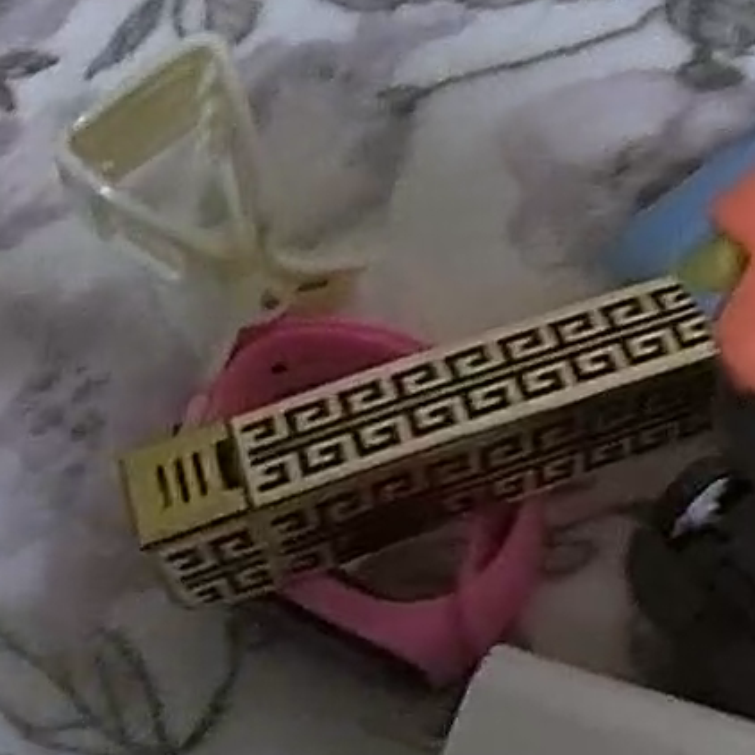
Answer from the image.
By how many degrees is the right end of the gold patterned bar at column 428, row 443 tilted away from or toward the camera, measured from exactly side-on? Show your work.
Ends: right column 715, row 336; left column 145, row 557
Axis, left to right (right, down, forward): x=0.93, y=-0.35, z=0.06
Result: Away by 5°

